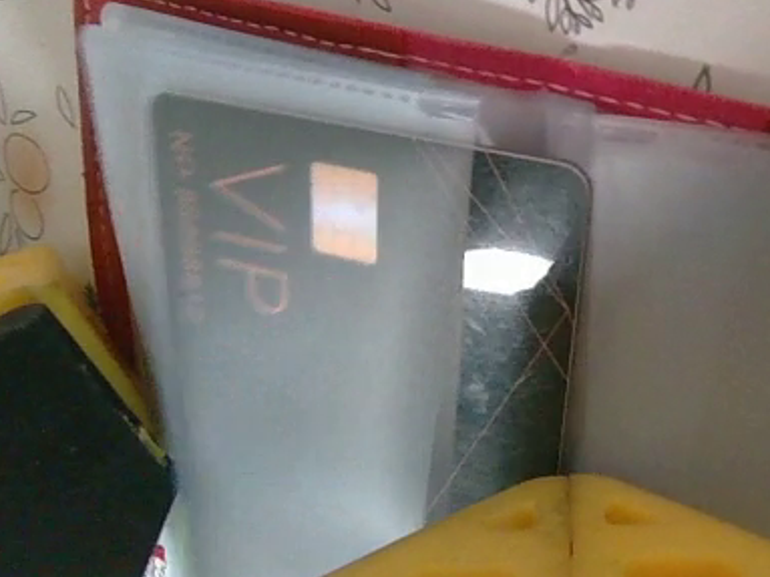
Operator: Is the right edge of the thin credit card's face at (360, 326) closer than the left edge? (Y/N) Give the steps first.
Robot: Normal (right, down, forward): x=-0.56, y=0.36, z=-0.75
Result: Y
